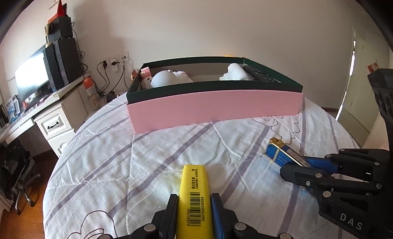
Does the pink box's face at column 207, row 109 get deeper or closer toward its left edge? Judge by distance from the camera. Closer
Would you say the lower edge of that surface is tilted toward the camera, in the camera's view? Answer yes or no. No
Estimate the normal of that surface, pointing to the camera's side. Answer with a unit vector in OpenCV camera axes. x=0.21, y=0.47, z=-0.86
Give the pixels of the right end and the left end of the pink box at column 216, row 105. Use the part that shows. column 303, row 103 and column 129, row 120
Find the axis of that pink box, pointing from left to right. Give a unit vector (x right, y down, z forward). x=0.98, y=-0.15, z=0.16
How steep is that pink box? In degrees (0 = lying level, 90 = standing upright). 1°
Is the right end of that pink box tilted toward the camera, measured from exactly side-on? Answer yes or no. No
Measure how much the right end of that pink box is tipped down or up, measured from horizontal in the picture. Up by 6°
